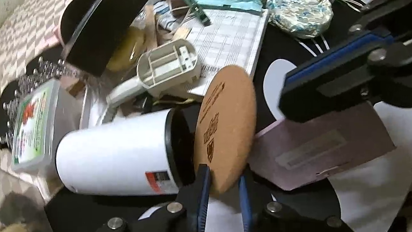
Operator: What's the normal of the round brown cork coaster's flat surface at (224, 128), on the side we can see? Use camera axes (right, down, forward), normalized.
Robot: x=-0.91, y=-0.21, z=-0.35
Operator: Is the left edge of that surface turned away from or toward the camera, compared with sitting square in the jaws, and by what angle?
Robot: away from the camera by 62 degrees
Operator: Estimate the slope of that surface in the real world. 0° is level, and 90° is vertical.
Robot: 58 degrees
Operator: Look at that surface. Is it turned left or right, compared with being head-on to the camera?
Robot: left
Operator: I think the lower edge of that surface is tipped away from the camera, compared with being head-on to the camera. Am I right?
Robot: no
